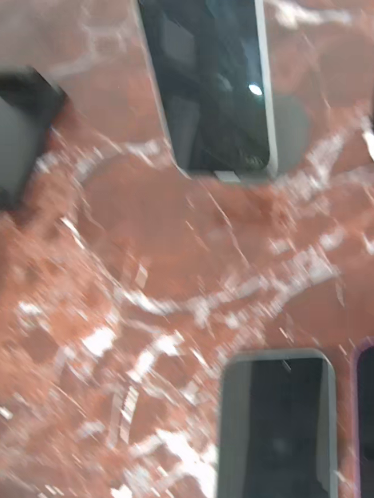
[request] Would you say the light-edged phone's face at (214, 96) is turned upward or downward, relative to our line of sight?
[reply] Downward.
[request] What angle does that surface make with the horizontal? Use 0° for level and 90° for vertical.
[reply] 56°.
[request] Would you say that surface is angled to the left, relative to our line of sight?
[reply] Yep.
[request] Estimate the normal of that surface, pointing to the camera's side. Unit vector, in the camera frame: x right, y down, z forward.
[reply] [-0.42, 0.48, -0.77]
